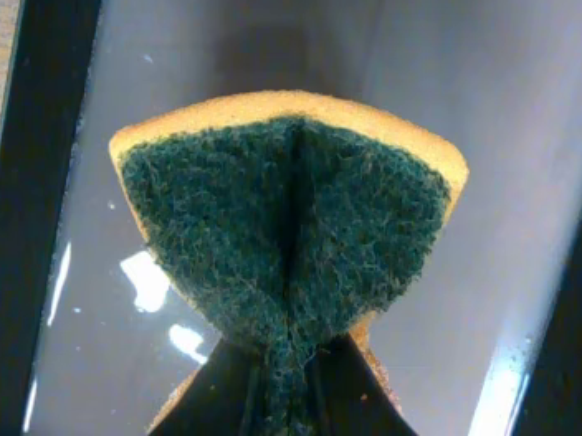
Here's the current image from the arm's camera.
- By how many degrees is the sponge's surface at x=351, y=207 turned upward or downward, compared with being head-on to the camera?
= 1 degree upward
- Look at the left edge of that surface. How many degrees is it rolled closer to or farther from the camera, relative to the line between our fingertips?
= 2 degrees farther from the camera
